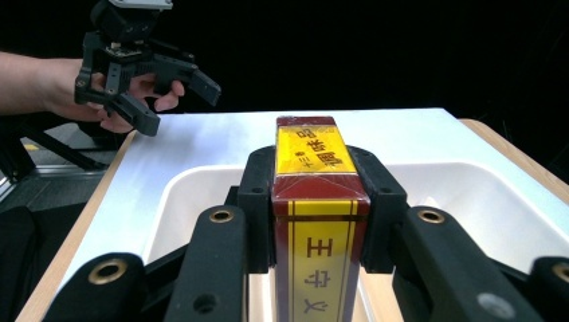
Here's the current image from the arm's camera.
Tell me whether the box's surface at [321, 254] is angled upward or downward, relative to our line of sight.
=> down
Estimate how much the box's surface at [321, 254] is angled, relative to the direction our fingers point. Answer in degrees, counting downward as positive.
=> 6
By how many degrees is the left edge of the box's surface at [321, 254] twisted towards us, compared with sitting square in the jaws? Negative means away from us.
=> 1
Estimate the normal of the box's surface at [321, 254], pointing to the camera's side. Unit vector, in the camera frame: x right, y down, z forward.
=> (0.03, 0.45, -0.89)
